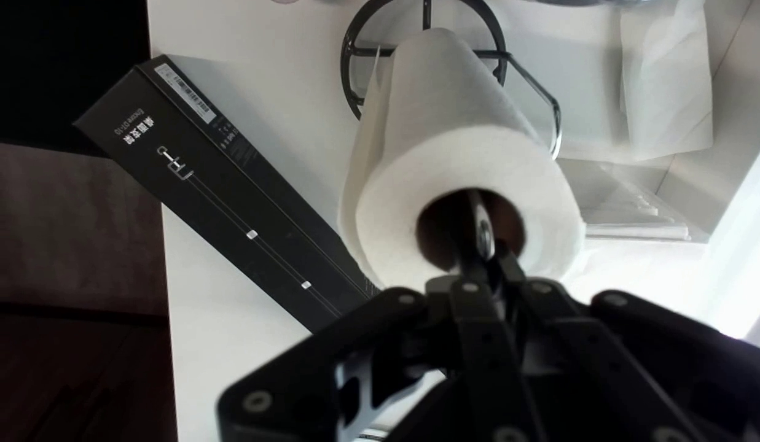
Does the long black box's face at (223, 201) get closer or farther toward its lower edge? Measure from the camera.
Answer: farther
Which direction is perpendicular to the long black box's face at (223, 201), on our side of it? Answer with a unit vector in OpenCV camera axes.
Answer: [0.10, 0.44, -0.89]
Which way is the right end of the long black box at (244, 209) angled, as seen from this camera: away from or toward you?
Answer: away
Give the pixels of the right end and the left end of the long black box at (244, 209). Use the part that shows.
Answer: (353, 316) and (115, 82)
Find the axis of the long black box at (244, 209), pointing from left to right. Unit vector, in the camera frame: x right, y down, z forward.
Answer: [0.59, 0.70, 0.41]
